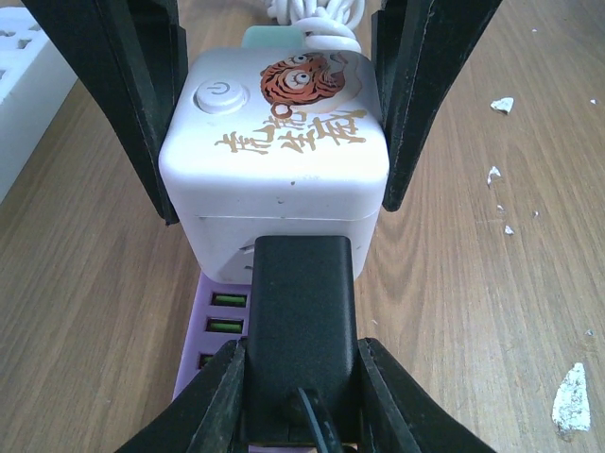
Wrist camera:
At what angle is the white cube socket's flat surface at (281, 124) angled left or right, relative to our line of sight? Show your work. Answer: Normal (right, down, forward): [0.00, -0.53, -0.85]
Result: left by 4 degrees
